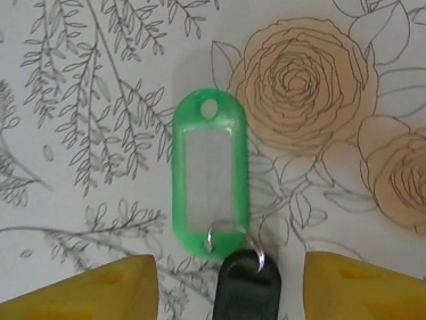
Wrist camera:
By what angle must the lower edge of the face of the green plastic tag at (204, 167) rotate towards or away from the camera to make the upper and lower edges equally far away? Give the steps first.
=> Normal (right, down, forward): [-0.29, 0.04, -0.96]
Result: Turn it towards the camera by 4°.
